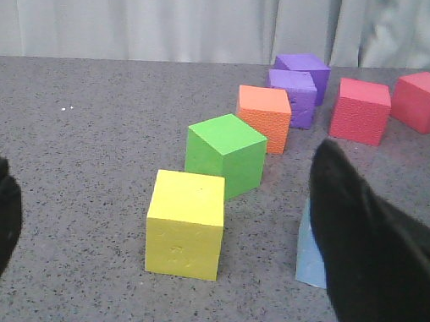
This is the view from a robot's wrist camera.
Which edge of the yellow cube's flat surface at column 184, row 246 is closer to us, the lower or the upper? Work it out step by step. Normal (right, down, forward): (-0.04, 0.59, -0.80)
Result: the upper edge
